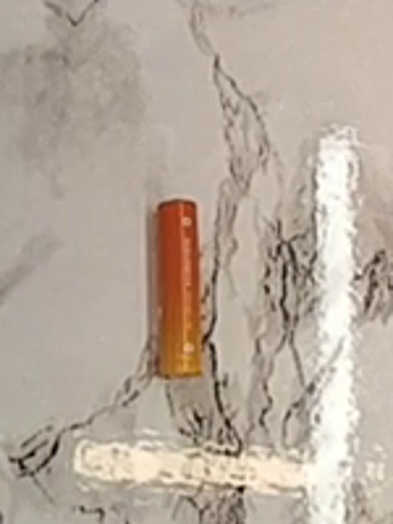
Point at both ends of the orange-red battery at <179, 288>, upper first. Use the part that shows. <176, 200> and <180, 376>
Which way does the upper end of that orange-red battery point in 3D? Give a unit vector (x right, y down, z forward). (-0.04, -0.98, 0.20)
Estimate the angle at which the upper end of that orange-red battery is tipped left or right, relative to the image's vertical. Left by 1 degree.
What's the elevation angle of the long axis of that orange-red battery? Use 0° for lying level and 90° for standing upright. 1 degree.
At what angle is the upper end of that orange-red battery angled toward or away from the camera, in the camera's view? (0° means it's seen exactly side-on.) Away from the camera by 10 degrees.
